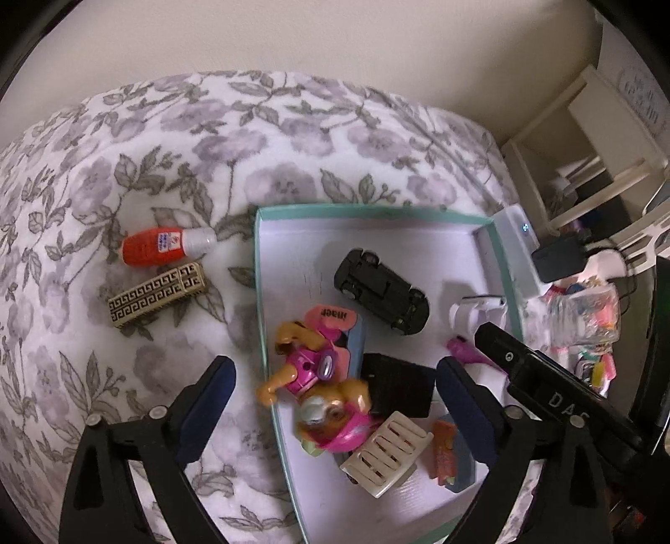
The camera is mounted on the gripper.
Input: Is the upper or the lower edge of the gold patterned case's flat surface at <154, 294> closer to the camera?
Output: Lower
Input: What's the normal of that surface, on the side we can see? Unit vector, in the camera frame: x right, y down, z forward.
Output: [0.27, -0.27, -0.92]
